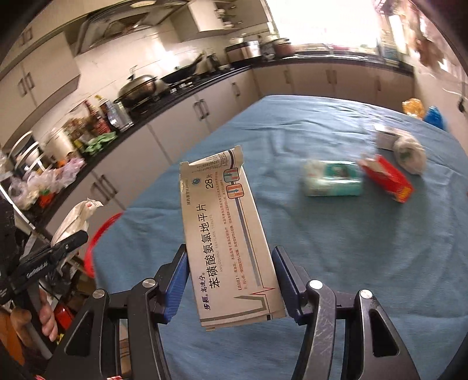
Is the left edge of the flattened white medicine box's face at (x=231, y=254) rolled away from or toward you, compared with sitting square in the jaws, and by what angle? 6 deg away.
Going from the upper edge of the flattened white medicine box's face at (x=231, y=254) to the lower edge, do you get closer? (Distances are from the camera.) Yes.
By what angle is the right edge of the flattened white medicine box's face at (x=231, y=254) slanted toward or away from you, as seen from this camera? 6 deg toward.
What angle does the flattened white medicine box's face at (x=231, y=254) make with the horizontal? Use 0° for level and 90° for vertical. 17 deg.
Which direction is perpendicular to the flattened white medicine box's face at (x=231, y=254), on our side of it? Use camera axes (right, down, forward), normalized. (-0.08, -0.56, -0.82)
